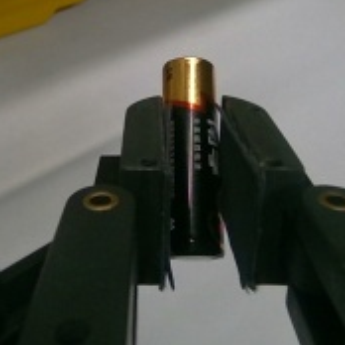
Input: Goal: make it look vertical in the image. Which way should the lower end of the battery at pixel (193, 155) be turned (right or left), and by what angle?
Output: Turn it left by 2 degrees
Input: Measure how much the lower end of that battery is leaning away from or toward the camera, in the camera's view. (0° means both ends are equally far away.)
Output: Toward by 6 degrees
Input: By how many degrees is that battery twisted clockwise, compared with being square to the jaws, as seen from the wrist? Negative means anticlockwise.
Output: -1
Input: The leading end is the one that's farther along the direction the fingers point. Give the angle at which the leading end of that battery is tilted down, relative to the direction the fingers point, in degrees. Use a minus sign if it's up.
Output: -61
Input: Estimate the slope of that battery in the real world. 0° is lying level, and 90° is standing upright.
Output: 25 degrees
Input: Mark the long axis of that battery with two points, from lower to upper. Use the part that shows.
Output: (196, 256) and (190, 57)
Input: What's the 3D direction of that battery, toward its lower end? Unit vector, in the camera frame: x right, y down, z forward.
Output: x=0.02, y=1.00, z=-0.05
